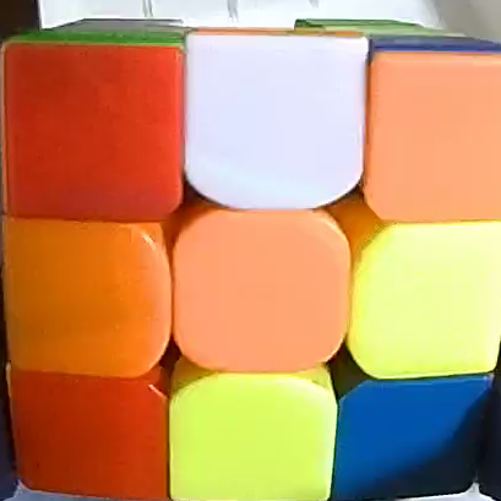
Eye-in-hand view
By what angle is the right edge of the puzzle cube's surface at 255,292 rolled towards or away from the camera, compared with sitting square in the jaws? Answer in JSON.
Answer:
{"direction": "none", "degrees": 0}
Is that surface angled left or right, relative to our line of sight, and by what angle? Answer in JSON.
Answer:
{"direction": "right", "degrees": 2}
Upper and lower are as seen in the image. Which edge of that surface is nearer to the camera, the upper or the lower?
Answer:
upper
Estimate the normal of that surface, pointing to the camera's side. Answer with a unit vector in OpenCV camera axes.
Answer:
(0.02, 0.31, -0.95)
